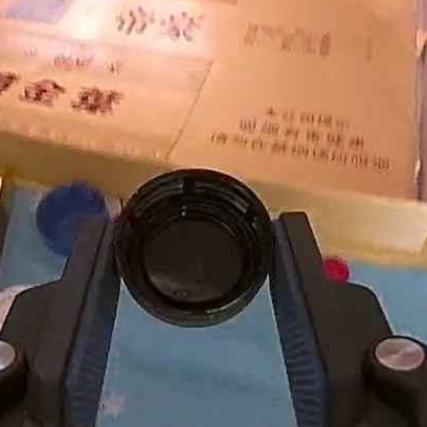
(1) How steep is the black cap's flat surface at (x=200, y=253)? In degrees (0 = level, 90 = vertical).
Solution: 34°.
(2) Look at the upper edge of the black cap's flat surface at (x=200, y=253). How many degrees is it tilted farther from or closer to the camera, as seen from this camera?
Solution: Closer to the camera by 4°.
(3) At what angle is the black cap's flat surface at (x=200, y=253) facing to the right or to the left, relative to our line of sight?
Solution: To the left by 9°.
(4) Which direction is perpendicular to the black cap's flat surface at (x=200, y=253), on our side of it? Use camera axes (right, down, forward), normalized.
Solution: x=-0.13, y=0.00, z=-0.99
